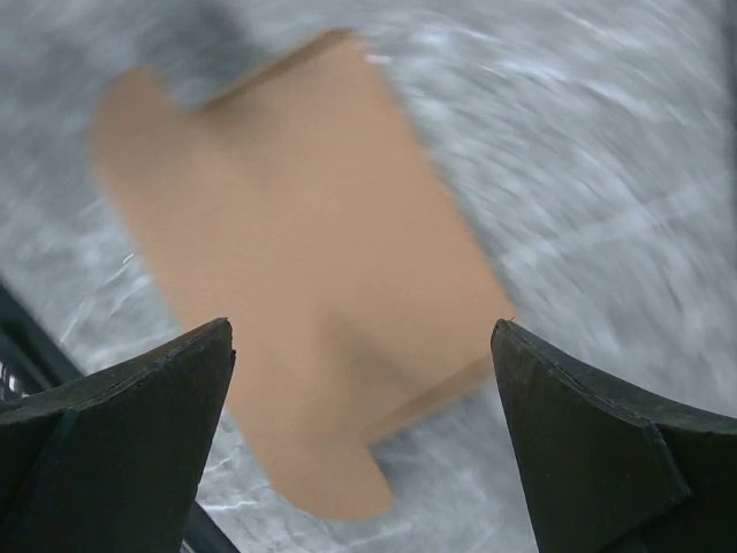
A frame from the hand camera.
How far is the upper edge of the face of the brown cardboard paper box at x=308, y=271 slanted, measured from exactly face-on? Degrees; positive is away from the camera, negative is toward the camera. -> 0
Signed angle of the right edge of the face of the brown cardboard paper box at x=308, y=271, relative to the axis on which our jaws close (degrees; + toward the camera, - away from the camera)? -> -2
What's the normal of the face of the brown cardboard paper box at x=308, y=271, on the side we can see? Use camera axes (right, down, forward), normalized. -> (0.00, 0.01, -1.00)
